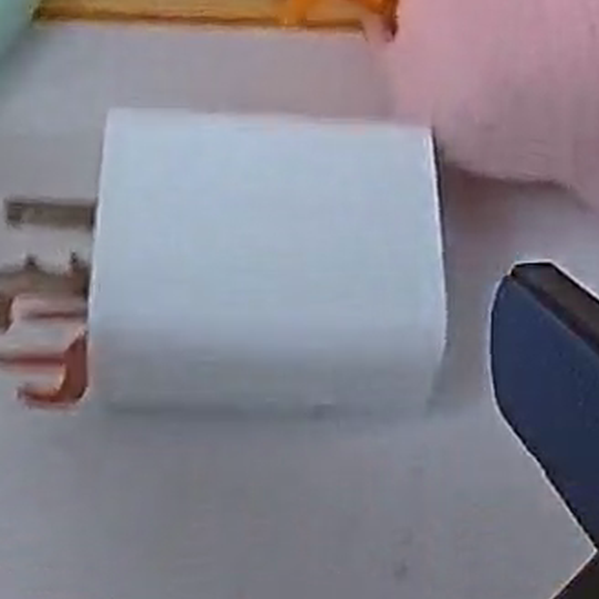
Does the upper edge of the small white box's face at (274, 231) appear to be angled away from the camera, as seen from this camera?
Yes.
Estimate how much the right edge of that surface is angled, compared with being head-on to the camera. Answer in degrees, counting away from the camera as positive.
6
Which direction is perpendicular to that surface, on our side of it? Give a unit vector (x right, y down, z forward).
x=0.11, y=-0.46, z=-0.88
